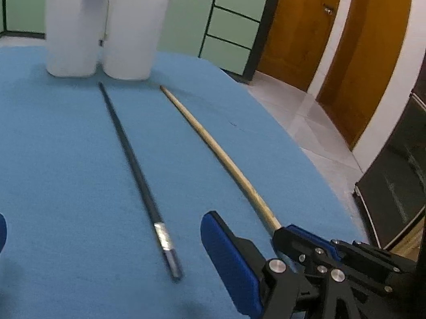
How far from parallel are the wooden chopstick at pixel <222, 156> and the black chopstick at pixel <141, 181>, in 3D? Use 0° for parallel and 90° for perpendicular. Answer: 5 degrees
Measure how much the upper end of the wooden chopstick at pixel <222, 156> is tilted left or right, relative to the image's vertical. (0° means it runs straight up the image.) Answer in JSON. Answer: {"direction": "left", "degrees": 39}
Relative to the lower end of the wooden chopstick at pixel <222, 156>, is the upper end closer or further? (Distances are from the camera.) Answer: Further
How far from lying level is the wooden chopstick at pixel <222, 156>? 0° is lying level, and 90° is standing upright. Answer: 0 degrees
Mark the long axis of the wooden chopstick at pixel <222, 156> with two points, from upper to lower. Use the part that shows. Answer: <161, 87> and <276, 230>
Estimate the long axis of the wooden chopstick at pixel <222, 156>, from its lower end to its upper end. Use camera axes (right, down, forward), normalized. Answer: (-0.55, -0.69, 0.48)
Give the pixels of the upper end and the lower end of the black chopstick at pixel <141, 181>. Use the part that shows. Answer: <99, 82> and <179, 281>
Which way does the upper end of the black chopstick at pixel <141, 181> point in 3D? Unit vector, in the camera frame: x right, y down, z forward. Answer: (-0.49, -0.69, 0.54)
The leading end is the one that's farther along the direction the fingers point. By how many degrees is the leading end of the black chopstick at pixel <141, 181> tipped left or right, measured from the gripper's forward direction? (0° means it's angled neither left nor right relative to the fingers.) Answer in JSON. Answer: {"direction": "left", "degrees": 13}
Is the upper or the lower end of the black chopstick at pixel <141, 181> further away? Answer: Upper
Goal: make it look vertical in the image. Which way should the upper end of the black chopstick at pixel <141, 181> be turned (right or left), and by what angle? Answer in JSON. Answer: {"turn": "right", "degrees": 22}
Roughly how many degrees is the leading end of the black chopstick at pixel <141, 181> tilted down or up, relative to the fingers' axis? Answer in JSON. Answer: {"direction": "up", "degrees": 27}
